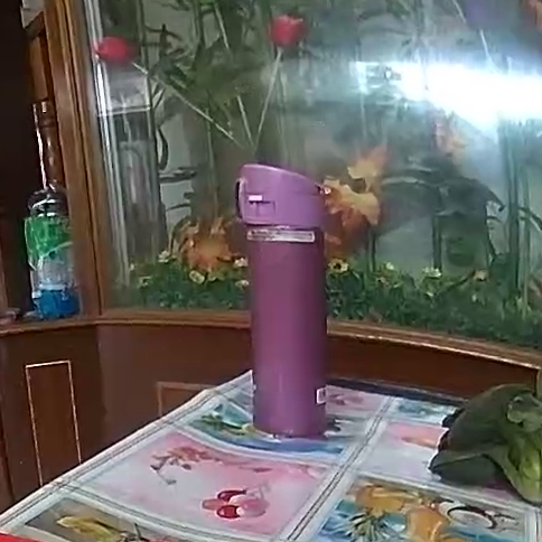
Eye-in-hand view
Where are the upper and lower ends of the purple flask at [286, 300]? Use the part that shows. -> [280, 164] and [284, 438]
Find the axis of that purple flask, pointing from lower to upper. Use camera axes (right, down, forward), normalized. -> [0.01, -1.00, -0.07]
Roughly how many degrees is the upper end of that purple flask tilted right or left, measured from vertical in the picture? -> left by 1°
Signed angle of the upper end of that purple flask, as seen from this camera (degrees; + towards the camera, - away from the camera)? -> 6
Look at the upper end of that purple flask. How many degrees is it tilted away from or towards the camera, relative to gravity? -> towards by 1°
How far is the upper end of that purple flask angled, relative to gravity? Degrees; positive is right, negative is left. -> 0
